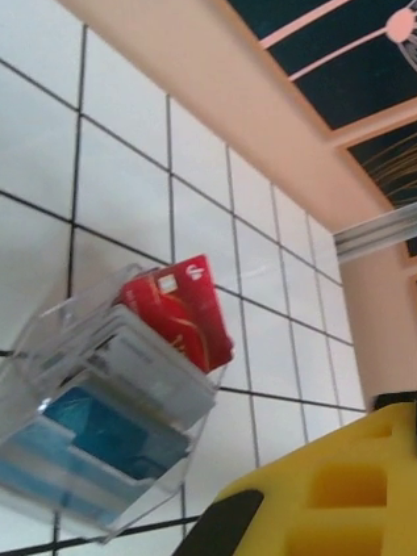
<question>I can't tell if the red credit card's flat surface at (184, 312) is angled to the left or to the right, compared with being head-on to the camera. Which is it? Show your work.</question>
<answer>Normal (right, down, forward): x=0.41, y=0.30, z=-0.86
Result: to the right</answer>
